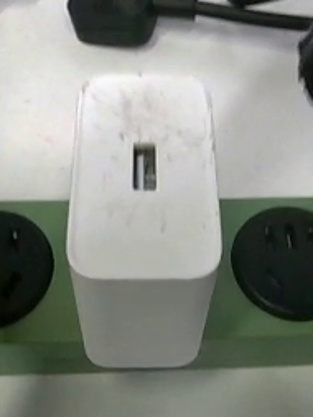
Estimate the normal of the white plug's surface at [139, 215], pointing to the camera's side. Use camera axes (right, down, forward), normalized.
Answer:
x=0.04, y=-0.51, z=-0.86
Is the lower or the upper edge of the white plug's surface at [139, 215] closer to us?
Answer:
Lower.
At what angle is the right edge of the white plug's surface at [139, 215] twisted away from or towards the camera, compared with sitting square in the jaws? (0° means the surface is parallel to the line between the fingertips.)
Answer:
3° away.
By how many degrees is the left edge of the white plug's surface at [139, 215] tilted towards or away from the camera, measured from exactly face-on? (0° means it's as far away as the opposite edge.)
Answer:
1° towards.
